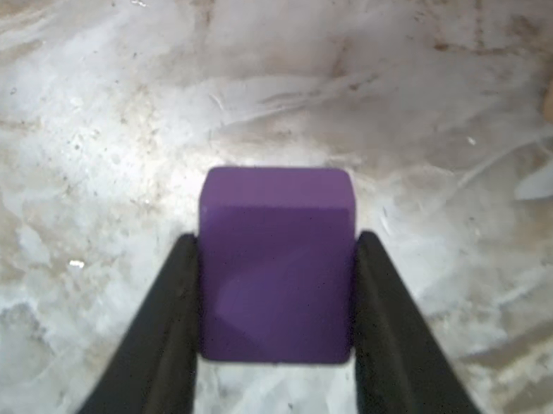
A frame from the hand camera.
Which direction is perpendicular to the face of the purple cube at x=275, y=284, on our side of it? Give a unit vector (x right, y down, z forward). x=-0.04, y=0.43, z=-0.90
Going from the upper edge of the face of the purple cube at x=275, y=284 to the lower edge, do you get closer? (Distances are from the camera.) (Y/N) N
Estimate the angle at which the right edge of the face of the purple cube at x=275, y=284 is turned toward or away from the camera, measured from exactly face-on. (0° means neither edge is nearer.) toward by 3°
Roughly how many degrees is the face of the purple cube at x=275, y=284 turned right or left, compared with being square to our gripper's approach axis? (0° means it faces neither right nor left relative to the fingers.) left by 3°
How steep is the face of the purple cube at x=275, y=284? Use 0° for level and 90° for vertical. 2°
